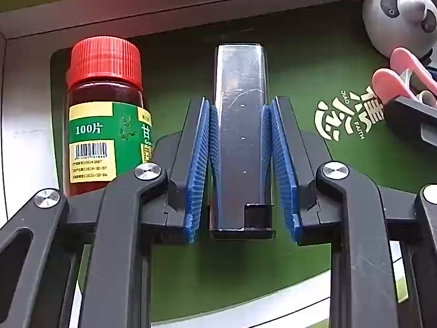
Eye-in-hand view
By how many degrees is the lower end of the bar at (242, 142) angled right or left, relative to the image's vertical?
0°.
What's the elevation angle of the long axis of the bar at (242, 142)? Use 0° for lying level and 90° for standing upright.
0°.
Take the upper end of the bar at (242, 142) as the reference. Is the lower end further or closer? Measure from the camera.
Closer.
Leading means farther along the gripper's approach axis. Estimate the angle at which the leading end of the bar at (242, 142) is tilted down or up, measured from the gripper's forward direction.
Up by 39°.
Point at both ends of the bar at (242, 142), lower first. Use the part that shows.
(242, 239) and (242, 43)
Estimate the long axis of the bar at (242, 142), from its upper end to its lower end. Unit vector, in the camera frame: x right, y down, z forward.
[-0.03, 0.98, -0.19]
